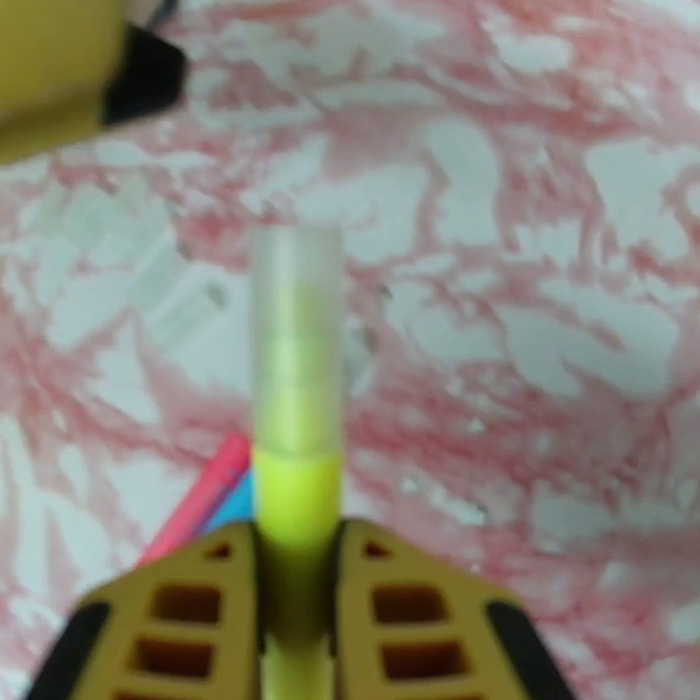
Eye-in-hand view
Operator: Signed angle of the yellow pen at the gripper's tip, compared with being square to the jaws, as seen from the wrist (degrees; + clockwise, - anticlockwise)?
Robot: 0
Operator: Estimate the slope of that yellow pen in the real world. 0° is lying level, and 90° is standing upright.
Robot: 26°
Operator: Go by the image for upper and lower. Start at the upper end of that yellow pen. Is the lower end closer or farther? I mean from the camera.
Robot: Farther
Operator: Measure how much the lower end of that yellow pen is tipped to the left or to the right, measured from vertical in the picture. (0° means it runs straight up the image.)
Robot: Right by 1°
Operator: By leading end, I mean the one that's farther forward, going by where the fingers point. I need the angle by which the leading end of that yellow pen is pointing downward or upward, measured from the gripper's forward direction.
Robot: Up by 66°
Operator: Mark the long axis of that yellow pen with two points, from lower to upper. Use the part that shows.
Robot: (301, 699) and (295, 228)
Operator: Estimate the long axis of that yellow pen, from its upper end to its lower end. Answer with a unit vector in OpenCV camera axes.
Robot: (0.00, 0.99, 0.17)
